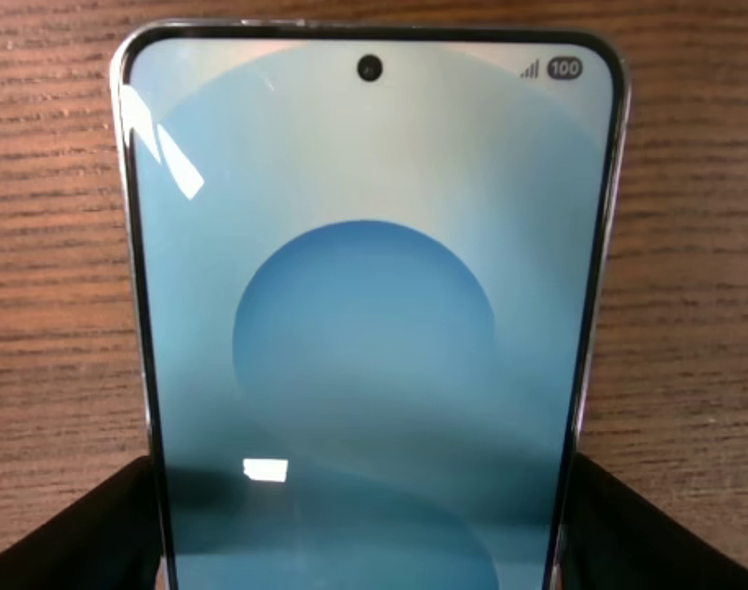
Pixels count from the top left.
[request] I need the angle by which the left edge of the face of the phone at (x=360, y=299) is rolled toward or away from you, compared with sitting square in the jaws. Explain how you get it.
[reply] Normal (right, down, forward): x=0.04, y=0.25, z=-0.97
Line between the fingertips: x=1.00, y=0.01, z=0.02
Result: Toward me by 1 degree
